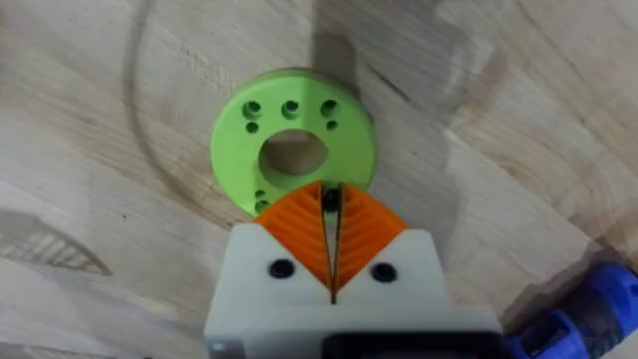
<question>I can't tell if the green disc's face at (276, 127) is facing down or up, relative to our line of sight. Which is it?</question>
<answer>Down.</answer>
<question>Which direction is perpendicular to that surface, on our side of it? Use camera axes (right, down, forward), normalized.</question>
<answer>(0.00, 0.50, -0.87)</answer>
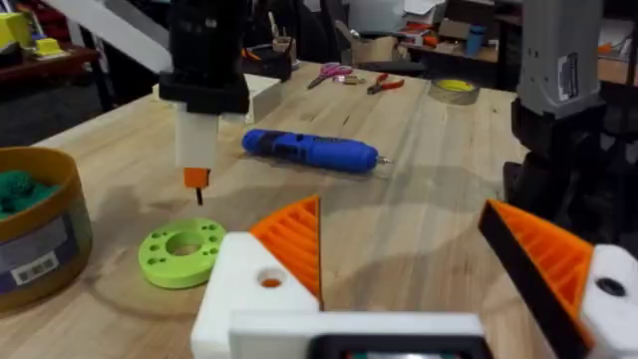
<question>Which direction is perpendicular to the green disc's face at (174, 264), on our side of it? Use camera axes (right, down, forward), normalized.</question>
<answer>(0.04, -0.83, -0.55)</answer>
